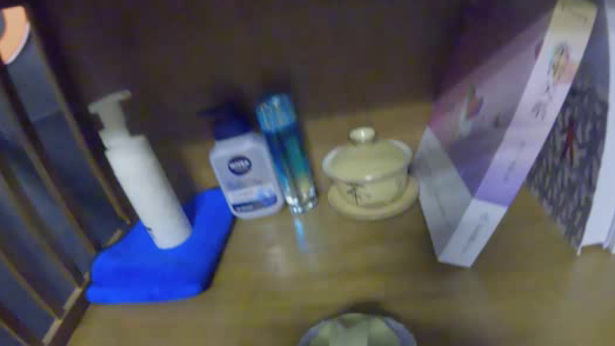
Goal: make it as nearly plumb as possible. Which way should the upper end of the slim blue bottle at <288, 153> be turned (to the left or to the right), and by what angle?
turn it to the left by 1°

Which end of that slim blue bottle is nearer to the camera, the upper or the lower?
the upper end

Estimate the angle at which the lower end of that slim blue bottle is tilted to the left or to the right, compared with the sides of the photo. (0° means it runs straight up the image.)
to the right by 17°

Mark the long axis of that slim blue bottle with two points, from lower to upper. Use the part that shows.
<305, 211> and <270, 95>

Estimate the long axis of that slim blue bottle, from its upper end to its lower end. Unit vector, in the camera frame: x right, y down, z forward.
[0.19, 0.81, 0.56]

